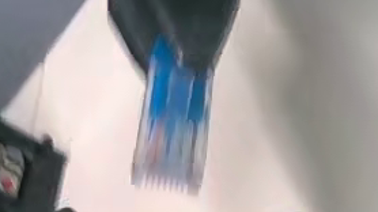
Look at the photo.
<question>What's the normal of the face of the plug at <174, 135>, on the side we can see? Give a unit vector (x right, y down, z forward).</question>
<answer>(-0.02, -0.53, -0.85)</answer>
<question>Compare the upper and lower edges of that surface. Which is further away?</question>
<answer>the upper edge</answer>
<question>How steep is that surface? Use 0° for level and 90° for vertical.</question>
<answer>48°</answer>
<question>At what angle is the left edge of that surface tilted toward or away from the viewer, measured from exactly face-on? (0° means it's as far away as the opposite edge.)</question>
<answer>away from the viewer by 3°</answer>
